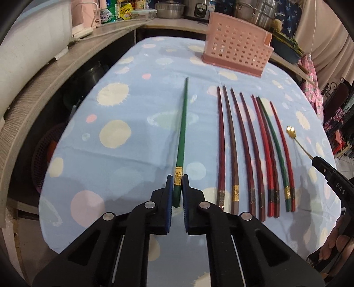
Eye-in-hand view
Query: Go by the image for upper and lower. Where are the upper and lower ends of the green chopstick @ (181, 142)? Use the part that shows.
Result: (187, 77) and (175, 207)
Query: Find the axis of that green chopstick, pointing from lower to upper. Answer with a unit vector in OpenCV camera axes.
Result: (0.09, -0.76, 0.65)
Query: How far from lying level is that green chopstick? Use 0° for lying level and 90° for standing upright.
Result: 10 degrees
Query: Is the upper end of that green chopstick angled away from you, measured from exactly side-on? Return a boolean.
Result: true
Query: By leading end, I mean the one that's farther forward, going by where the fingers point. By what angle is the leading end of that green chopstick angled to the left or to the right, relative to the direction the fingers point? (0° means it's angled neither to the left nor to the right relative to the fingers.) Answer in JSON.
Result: {"direction": "right", "degrees": 6}
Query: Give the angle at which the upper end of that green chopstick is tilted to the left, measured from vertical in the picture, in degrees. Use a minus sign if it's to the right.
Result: -5
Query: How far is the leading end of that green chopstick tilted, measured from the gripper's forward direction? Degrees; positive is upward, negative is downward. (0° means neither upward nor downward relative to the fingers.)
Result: 34
